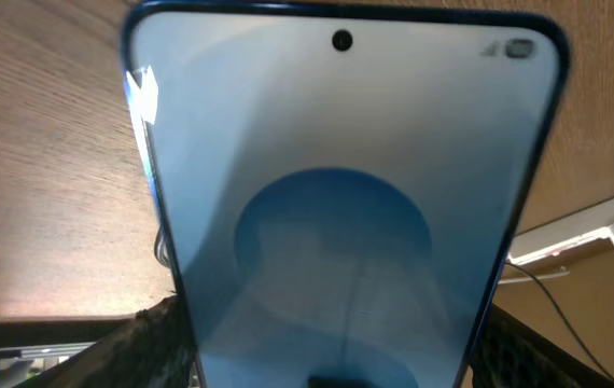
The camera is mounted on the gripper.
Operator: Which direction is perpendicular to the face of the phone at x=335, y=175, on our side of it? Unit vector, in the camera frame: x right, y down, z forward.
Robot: x=-0.12, y=0.48, z=-0.87
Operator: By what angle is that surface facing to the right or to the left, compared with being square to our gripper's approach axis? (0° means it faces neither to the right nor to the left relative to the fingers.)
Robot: 2 degrees to the left
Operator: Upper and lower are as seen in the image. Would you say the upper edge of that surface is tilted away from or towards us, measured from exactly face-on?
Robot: towards us
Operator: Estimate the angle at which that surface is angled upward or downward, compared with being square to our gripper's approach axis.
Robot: 3 degrees downward
